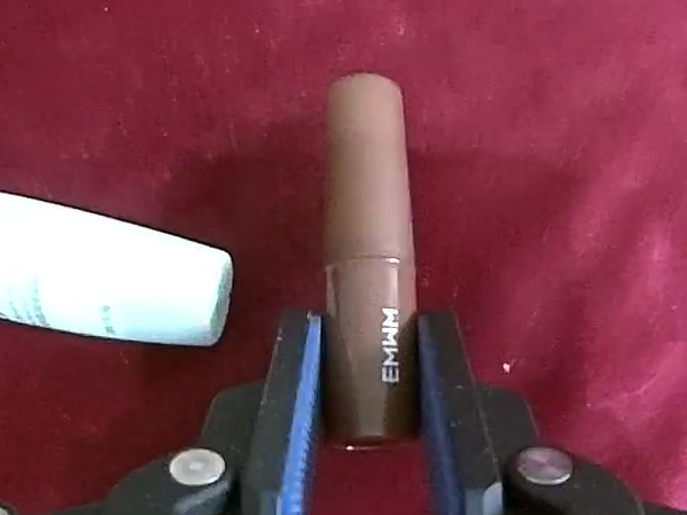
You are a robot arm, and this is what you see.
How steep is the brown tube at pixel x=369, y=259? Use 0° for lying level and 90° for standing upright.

3°

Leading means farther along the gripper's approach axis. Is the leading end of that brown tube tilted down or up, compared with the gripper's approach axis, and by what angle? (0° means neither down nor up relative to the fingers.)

43° up

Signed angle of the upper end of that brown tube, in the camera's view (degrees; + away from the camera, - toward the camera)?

25

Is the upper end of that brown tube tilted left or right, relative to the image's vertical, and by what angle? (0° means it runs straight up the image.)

1° left

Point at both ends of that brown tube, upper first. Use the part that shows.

x=366, y=74 and x=373, y=443

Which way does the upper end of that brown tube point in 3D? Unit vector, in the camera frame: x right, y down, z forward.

(0.00, -0.92, 0.40)

